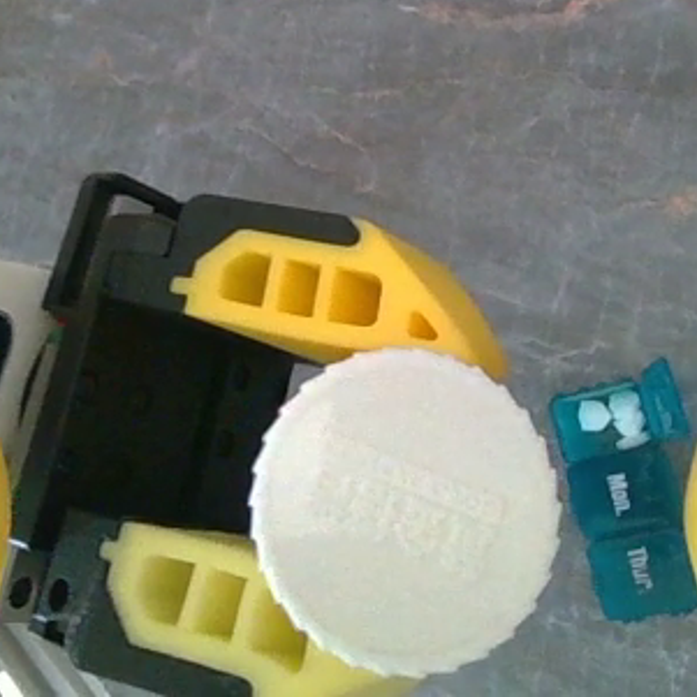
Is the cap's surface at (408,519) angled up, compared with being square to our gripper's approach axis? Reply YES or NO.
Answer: YES
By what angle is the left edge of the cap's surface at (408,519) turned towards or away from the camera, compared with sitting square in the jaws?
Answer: away from the camera by 1 degree
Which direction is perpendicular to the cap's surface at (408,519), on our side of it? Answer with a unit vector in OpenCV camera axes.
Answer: (-0.02, -0.08, -1.00)
